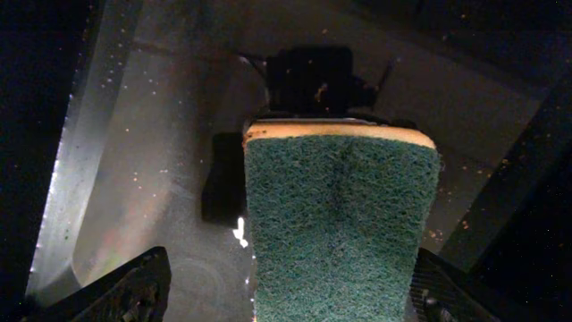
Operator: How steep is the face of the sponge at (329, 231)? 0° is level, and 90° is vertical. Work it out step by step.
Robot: Normal (right, down, forward): (-0.08, 0.33, -0.94)
Up: (-0.05, 0.28, -0.96)
Result: 3°
